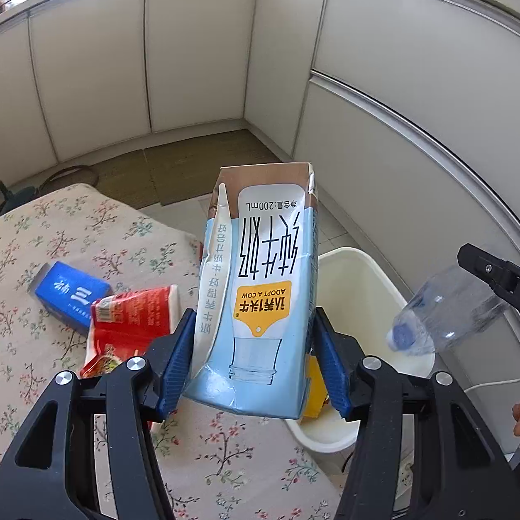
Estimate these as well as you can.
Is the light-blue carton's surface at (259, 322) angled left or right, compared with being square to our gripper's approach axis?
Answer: Left.
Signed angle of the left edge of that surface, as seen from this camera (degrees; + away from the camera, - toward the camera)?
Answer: 11
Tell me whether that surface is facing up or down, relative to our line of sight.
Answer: Up.
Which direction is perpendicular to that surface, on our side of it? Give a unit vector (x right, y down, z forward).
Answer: (-0.19, -0.43, -0.88)
